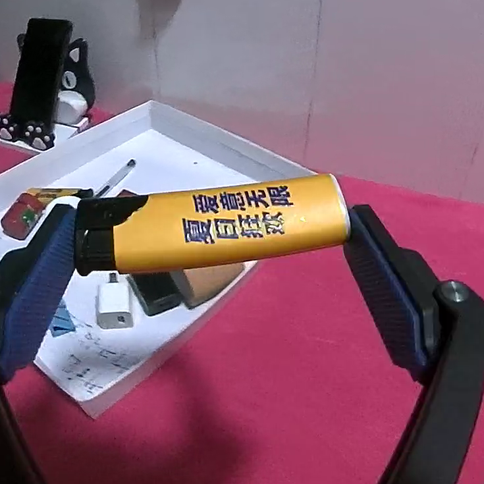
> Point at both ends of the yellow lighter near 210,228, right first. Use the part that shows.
346,204 and 73,242
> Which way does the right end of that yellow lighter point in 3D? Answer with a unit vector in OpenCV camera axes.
x=0.98, y=-0.16, z=0.14
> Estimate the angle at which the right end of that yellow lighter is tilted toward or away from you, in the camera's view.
away from me by 4°
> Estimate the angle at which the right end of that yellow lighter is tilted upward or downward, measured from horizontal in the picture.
upward by 8°
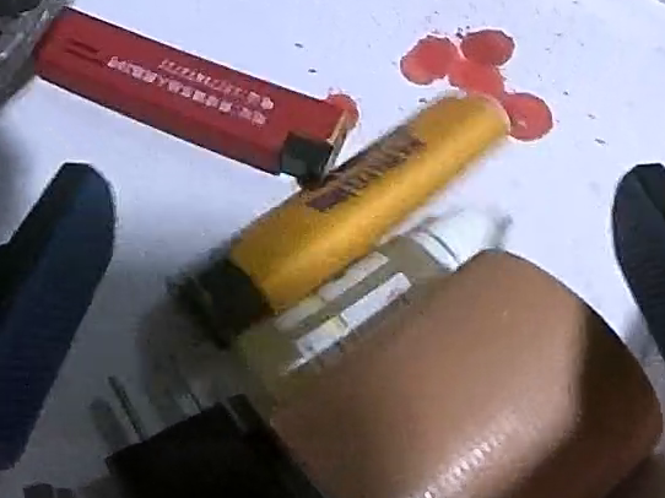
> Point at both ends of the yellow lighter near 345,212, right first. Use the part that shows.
493,98 and 194,320
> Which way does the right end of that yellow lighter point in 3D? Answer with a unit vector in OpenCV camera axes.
x=0.75, y=-0.58, z=0.31
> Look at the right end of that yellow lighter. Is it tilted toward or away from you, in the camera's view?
away from me
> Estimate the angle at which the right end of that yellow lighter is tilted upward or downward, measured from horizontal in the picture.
upward by 37°
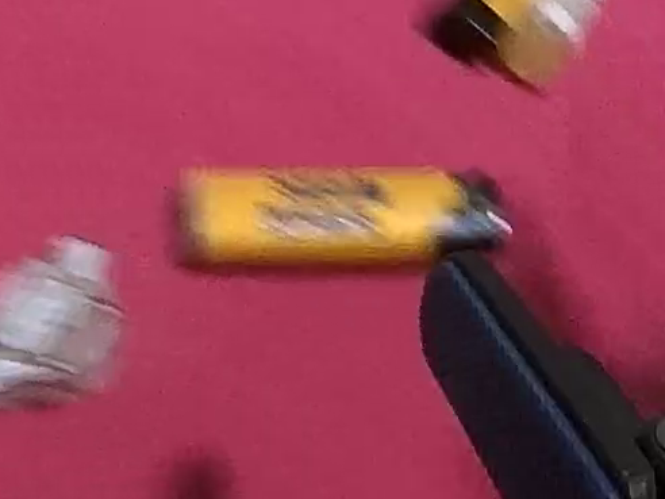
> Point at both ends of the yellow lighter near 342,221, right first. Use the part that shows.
509,214 and 175,222
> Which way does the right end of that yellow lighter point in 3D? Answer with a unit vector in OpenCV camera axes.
x=0.96, y=-0.01, z=0.29
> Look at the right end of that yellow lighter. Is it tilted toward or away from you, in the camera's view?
away from me
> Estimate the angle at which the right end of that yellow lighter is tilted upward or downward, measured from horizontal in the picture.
upward by 1°
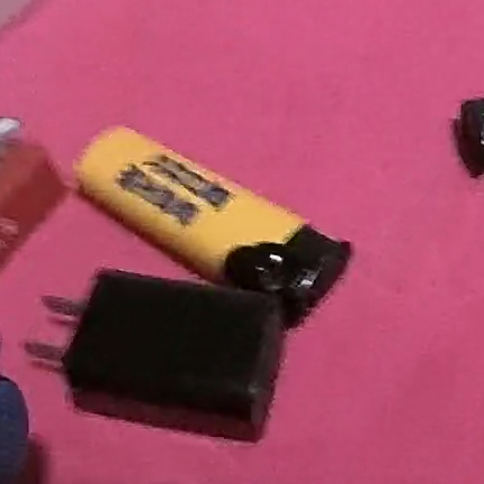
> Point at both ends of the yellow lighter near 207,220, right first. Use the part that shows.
332,290 and 84,149
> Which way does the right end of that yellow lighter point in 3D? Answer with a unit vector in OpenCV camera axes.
x=0.76, y=0.43, z=-0.48
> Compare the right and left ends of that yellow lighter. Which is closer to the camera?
the right end
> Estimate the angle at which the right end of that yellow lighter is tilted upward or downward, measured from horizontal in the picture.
downward by 30°
